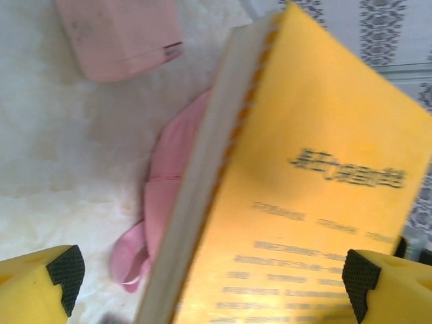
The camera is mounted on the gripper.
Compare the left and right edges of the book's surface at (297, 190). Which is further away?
right
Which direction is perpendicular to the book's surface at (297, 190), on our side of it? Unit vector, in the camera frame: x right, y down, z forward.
x=0.43, y=0.21, z=-0.88
